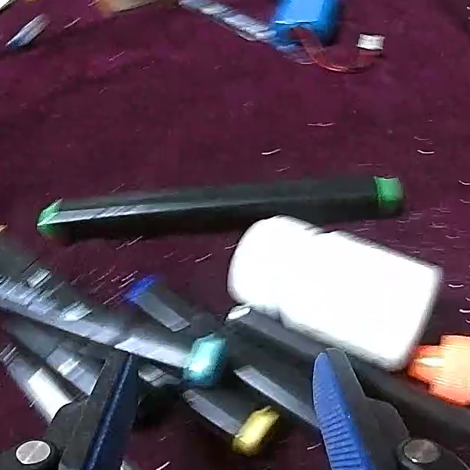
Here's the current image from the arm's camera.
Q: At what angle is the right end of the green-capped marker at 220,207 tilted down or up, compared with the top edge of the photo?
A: up by 5°
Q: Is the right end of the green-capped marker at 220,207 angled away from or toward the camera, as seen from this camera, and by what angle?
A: toward by 10°
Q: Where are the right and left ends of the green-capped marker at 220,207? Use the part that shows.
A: 405,193 and 35,225
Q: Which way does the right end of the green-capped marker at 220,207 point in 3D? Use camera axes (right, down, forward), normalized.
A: (0.99, -0.08, -0.12)
